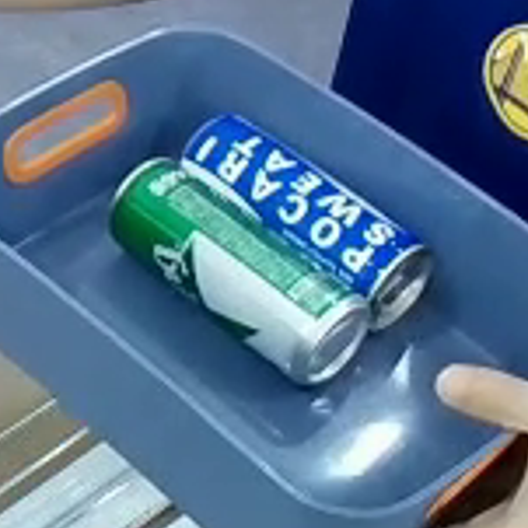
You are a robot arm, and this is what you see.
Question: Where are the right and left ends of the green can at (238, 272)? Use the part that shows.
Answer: (350, 359) and (123, 187)

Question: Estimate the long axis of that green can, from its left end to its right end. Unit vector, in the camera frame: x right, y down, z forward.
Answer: x=0.72, y=0.55, z=-0.41

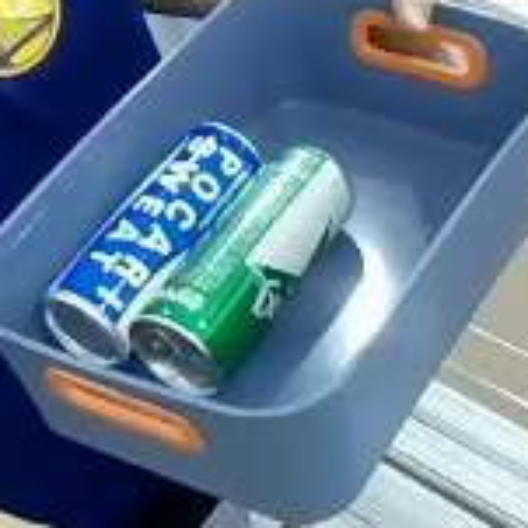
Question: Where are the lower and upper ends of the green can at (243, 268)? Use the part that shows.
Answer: (155, 376) and (335, 162)

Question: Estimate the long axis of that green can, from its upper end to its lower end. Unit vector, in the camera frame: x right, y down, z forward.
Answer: x=-0.57, y=0.67, z=-0.47

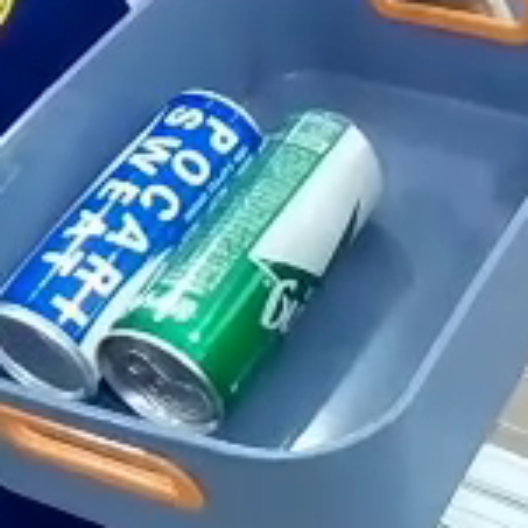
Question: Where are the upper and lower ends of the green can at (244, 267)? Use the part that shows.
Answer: (357, 128) and (133, 410)

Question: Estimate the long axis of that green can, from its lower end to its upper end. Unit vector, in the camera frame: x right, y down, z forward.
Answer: x=0.51, y=-0.67, z=0.54

